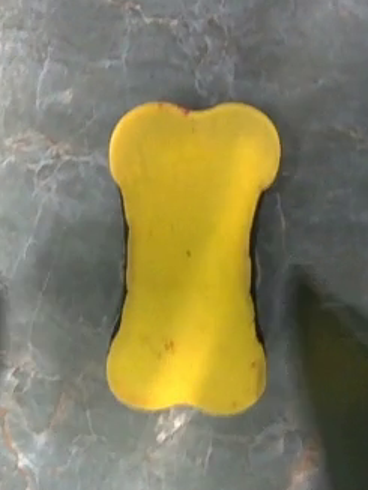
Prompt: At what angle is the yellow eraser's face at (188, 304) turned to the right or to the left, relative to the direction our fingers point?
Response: to the left by 6°

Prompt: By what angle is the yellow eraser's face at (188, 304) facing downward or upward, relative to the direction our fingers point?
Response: upward by 38°

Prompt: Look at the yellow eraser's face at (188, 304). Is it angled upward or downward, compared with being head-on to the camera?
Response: downward

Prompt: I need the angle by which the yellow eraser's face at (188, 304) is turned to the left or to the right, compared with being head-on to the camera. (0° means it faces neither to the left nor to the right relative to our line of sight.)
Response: to the left by 2°

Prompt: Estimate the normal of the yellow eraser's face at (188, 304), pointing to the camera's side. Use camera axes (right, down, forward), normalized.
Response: x=-0.04, y=0.26, z=-0.96

